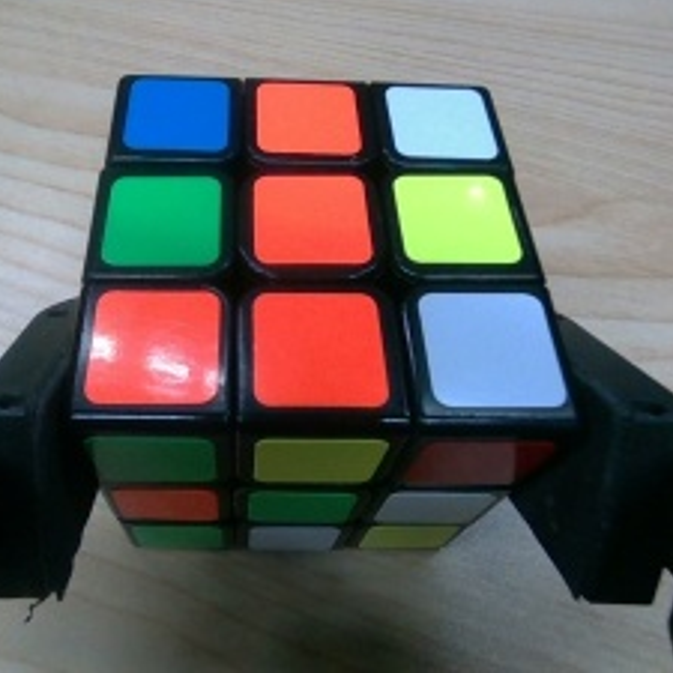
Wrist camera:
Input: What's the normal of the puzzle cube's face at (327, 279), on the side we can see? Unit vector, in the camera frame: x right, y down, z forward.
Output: x=0.17, y=-0.44, z=-0.88
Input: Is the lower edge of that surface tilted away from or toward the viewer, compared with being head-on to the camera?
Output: Toward the viewer.
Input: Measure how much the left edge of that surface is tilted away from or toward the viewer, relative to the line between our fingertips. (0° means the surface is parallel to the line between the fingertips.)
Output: 1° toward the viewer.
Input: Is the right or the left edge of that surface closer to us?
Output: The left edge.
